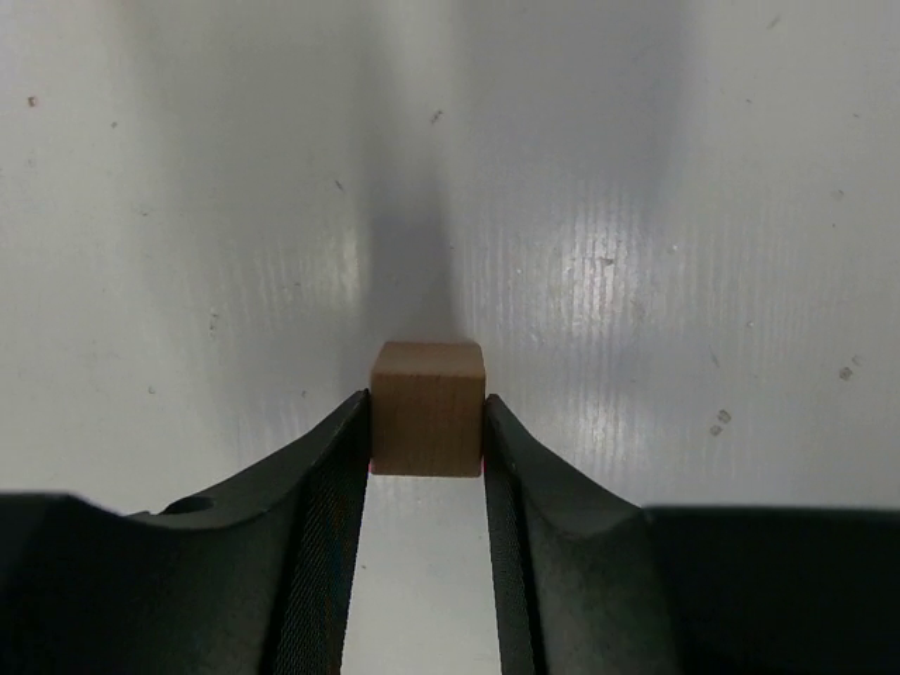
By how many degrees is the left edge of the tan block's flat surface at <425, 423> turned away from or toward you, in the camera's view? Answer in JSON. {"direction": "away", "degrees": 3}
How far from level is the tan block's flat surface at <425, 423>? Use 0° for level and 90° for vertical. 3 degrees
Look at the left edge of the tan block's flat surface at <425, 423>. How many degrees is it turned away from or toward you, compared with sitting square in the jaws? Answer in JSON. {"direction": "none", "degrees": 0}
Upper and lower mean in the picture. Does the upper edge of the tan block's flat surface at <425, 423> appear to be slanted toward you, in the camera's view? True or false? true
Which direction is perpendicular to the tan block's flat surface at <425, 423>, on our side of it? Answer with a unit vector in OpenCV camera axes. [-0.01, 0.20, -0.98]
